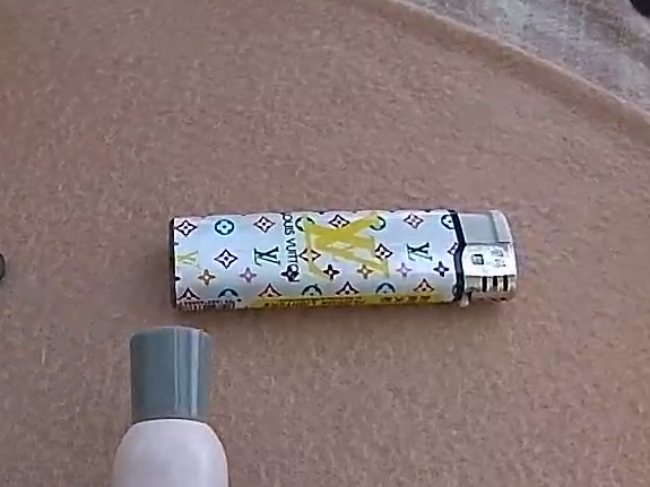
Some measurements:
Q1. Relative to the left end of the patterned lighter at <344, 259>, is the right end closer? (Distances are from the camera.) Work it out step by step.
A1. Ends: right <515, 255>; left <173, 266>
Axis, left to right (right, down, forward): (0.98, -0.04, 0.17)
Result: No.

